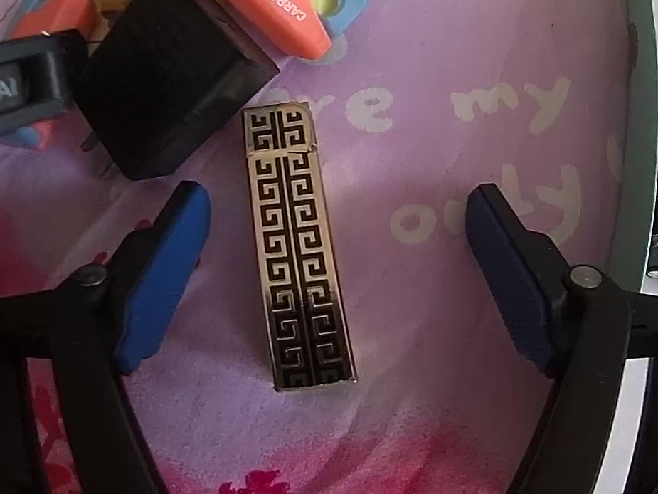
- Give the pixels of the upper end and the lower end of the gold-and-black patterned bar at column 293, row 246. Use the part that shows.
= column 274, row 103 and column 317, row 387
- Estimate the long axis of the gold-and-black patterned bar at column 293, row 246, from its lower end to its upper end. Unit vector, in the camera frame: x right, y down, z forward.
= [-0.16, -0.97, 0.17]
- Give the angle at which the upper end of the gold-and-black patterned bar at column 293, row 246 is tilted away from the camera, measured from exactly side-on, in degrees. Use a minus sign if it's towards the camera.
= 11
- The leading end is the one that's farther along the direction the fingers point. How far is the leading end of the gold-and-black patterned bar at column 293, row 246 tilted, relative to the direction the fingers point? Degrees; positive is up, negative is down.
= 43
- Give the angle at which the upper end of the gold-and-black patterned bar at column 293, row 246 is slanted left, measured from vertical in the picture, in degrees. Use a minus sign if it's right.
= 9
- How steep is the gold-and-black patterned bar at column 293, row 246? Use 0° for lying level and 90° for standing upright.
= 0°
